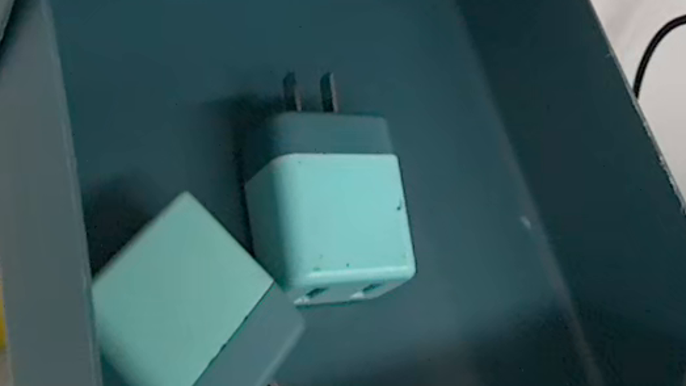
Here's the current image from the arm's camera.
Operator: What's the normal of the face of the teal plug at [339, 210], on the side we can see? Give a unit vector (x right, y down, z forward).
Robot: [0.49, -0.29, -0.82]
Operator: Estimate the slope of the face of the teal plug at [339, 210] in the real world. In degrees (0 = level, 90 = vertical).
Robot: 8 deg
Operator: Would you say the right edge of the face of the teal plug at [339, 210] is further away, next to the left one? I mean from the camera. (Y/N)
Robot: Y
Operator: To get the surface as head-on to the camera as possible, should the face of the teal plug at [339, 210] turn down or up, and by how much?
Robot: turn it down by 18 deg
